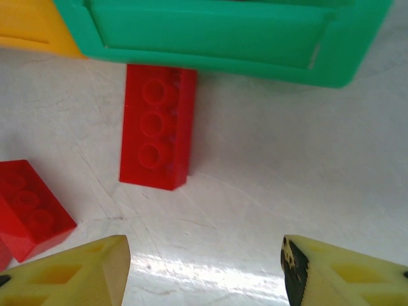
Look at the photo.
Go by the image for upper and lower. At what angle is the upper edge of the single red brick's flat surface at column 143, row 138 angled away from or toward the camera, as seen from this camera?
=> 0 degrees.
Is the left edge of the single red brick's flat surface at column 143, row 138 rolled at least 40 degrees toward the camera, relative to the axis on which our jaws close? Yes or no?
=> No.
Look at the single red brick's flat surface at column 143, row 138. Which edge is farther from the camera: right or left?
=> Left.
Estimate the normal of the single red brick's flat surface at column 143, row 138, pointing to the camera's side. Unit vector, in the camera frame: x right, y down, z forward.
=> [-0.29, 0.05, -0.96]
